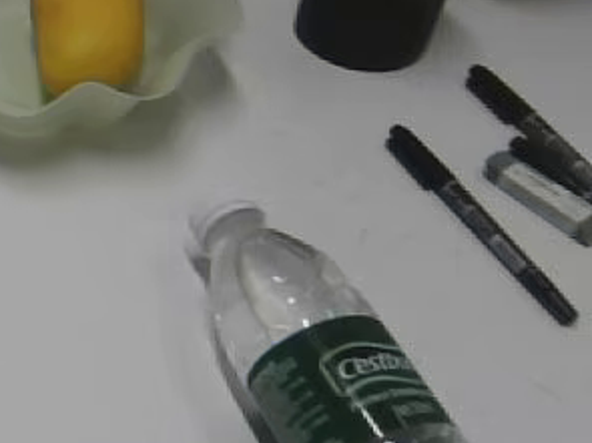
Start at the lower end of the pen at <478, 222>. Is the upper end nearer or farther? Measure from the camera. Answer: farther
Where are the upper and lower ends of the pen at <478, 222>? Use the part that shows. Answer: <389, 129> and <573, 321>
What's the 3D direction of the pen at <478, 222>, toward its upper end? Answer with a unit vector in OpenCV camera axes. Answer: (-0.50, -0.67, 0.55)
